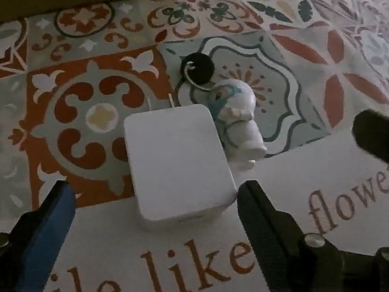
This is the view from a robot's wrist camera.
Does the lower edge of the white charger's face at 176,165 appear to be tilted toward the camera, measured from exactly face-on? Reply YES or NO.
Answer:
YES
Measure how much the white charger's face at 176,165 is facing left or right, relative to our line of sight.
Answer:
6° right
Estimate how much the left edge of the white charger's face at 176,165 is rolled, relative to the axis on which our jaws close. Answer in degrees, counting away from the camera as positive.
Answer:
-1
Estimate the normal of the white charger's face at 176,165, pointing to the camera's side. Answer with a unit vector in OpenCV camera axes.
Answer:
(0.15, -0.43, -0.89)
